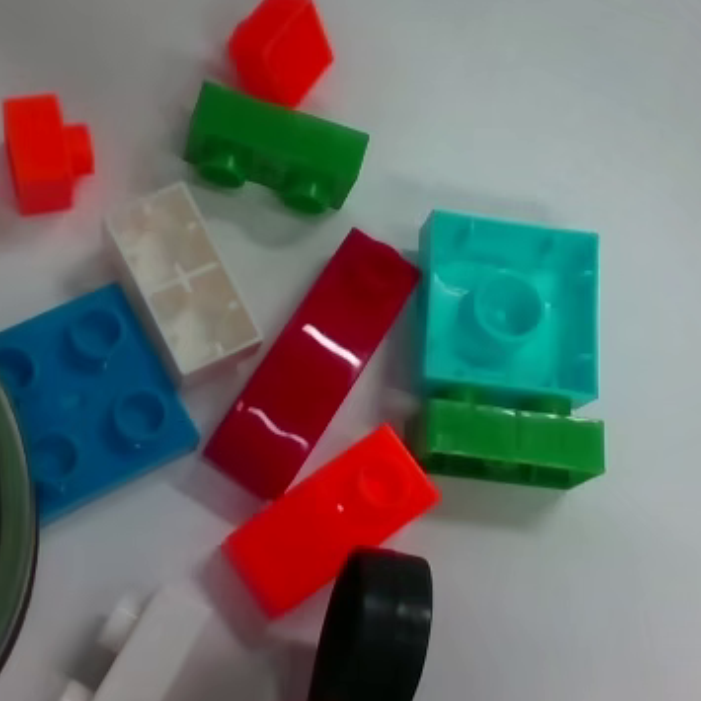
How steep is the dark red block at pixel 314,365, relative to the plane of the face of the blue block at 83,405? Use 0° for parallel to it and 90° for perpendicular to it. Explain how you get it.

Ends: lower 242,485; upper 387,245
Axis, upper to lower (right, down, forward): [-0.48, 0.81, -0.34]
Other normal: [0.28, -0.30, -0.91]
Result: 4°

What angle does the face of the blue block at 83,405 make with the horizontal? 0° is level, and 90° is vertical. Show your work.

Normal (right, down, forward): [0.28, -0.30, -0.91]
Up: [0.23, -0.28, -0.93]
Result: 4°

